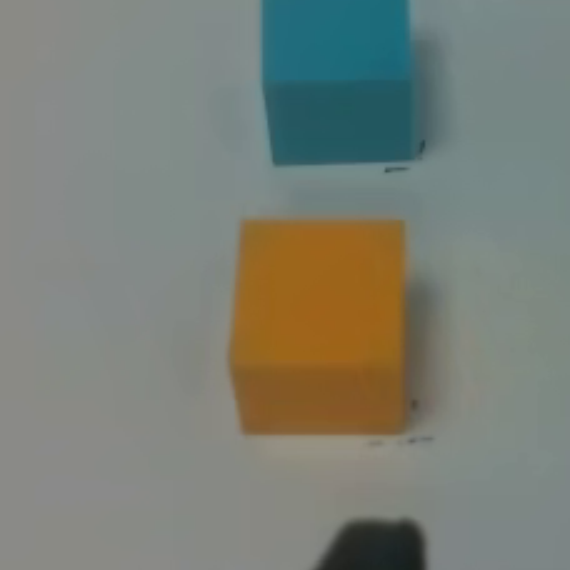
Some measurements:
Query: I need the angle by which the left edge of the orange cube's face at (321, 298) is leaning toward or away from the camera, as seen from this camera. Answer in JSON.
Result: {"direction": "away", "degrees": 4}
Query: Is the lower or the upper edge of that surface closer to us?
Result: Lower
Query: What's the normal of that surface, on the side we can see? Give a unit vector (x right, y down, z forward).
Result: x=-0.07, y=-0.49, z=-0.87
